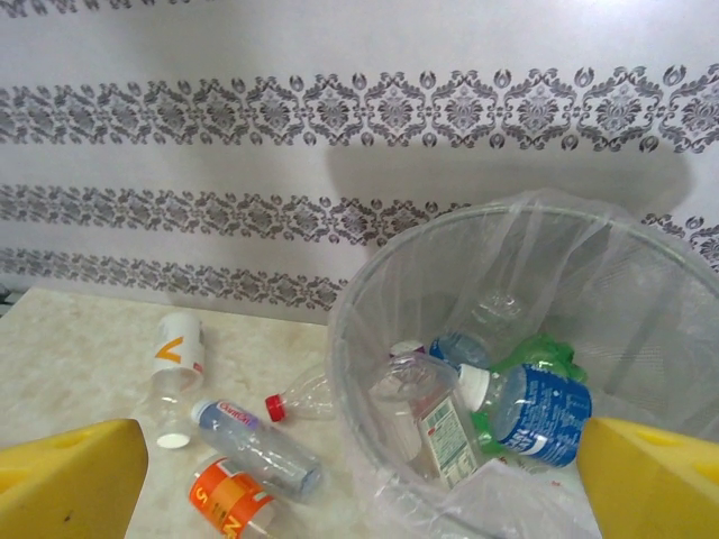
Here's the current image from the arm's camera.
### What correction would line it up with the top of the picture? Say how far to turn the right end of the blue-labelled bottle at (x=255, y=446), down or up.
Turn it up by 35°

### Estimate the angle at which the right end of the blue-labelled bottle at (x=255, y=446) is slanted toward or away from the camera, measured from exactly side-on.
Toward by 26°

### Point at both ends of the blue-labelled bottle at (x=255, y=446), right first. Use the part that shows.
(x=315, y=488) and (x=195, y=404)

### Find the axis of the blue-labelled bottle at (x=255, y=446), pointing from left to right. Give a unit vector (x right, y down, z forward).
x=0.83, y=0.36, z=-0.42

